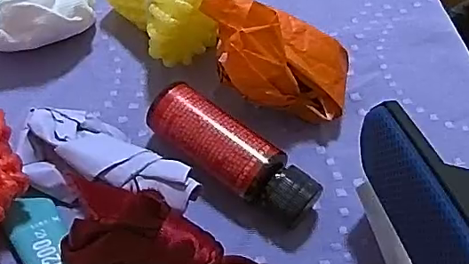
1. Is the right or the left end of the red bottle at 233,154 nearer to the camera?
the right end
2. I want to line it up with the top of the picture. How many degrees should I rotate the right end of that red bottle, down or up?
turn it up by 37 degrees
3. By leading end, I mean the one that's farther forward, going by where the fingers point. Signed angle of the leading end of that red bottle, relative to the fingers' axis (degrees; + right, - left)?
-46
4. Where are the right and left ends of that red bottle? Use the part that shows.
309,210 and 157,96
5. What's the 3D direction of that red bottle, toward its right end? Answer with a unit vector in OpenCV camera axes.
(0.77, 0.57, -0.28)
